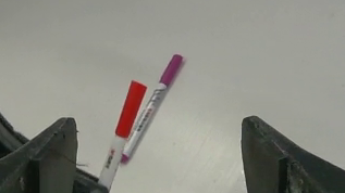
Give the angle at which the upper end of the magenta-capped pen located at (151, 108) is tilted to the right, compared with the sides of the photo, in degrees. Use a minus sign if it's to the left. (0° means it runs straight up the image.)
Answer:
28
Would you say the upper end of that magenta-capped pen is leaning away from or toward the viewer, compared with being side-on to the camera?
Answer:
away from the viewer
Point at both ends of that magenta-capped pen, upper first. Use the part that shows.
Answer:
(179, 54) and (121, 162)
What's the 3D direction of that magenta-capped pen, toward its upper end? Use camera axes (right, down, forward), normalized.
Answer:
(0.42, -0.82, 0.38)
